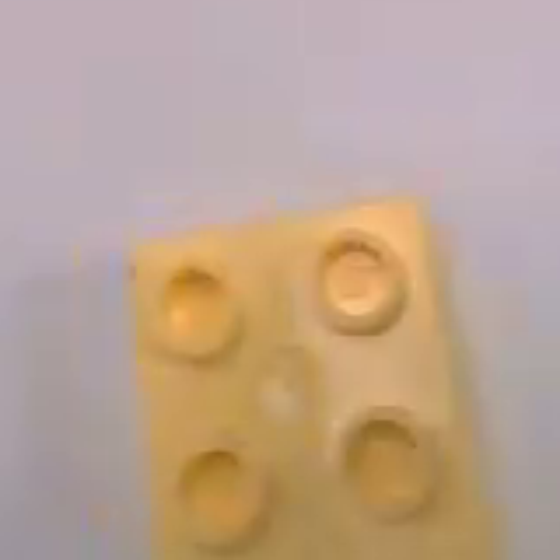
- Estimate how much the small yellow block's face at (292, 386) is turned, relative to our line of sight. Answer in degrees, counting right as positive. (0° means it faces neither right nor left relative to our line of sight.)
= -10
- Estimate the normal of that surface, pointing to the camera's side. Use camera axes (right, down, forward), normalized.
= x=-0.18, y=-0.05, z=-0.98
